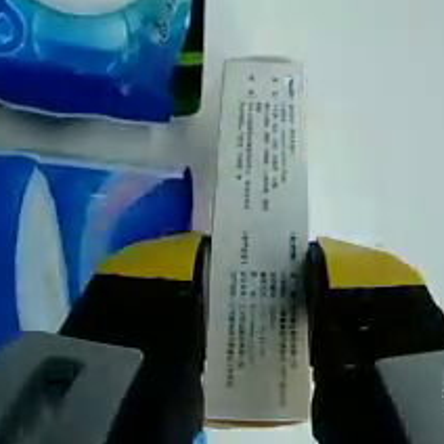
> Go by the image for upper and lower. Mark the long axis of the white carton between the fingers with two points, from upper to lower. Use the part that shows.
(x=261, y=59) and (x=256, y=424)
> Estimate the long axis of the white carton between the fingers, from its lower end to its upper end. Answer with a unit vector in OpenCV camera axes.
[0.05, -0.96, 0.27]
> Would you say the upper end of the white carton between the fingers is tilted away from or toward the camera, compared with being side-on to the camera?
Away.
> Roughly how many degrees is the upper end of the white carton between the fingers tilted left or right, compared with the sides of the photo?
Right by 1 degree.
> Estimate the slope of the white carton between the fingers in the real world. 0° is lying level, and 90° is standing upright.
22 degrees.
